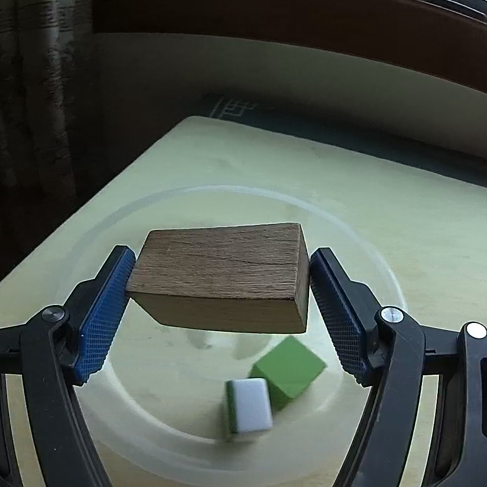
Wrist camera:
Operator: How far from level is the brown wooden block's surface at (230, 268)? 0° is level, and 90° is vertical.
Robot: 17°
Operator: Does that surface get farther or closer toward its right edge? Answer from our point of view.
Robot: closer
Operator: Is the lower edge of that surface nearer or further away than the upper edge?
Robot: nearer
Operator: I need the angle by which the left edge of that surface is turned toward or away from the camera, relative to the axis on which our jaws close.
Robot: away by 14°
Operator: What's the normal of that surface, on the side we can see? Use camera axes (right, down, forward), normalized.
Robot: (-0.18, -0.63, -0.75)
